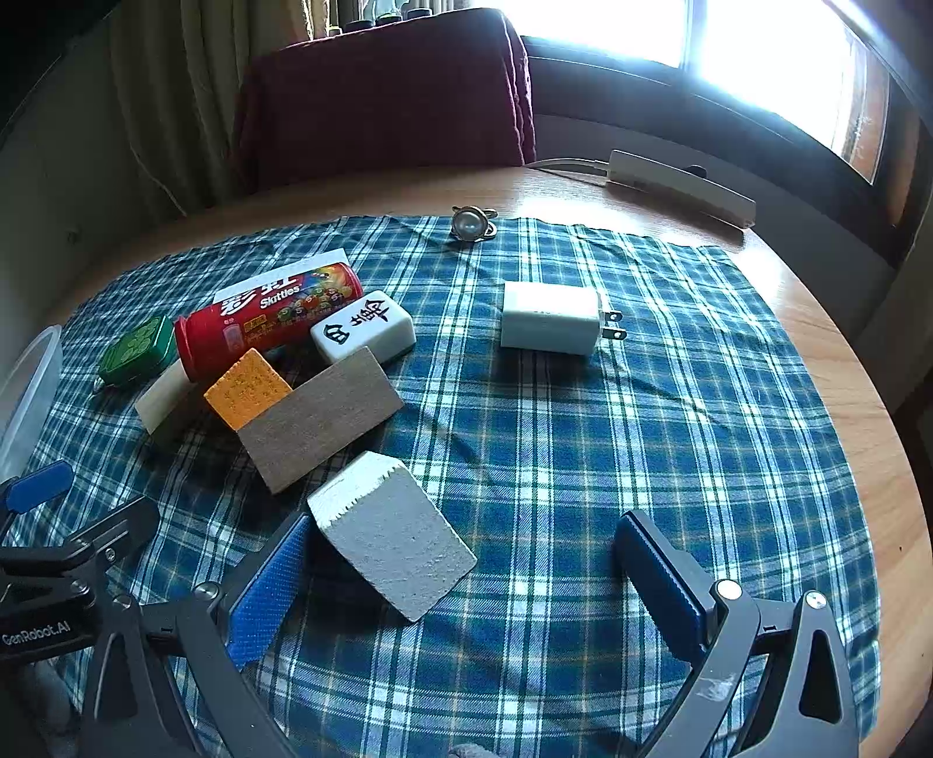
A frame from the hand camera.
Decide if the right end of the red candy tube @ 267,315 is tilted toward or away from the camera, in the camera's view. away from the camera
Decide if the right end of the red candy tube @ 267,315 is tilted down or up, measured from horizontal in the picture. up
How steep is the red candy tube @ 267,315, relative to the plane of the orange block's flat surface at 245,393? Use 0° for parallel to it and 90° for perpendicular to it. 7°
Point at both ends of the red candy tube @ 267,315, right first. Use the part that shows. 359,278 and 180,360
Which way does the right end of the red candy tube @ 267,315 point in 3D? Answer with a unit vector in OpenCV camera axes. x=0.74, y=-0.42, z=0.53
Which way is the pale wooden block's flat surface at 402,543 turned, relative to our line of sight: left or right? right
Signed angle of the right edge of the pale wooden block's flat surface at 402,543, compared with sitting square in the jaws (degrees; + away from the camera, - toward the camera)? 30
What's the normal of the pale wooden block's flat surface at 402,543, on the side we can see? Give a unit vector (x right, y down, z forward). x=0.50, y=-0.13, z=-0.85
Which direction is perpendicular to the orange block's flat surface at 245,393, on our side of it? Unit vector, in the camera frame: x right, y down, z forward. x=0.58, y=-0.26, z=-0.77
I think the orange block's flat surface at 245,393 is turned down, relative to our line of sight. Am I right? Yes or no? no
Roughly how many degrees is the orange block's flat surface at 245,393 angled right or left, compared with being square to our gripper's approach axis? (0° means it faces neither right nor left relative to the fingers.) 39° right
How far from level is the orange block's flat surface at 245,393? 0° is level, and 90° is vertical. 42°
